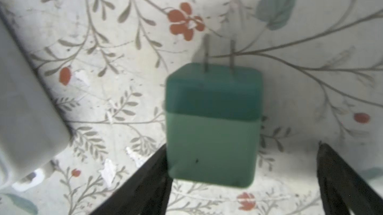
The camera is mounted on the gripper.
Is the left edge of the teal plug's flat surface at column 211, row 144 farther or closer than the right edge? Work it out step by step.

Normal (right, down, forward): [-0.32, 0.45, -0.83]
Result: farther

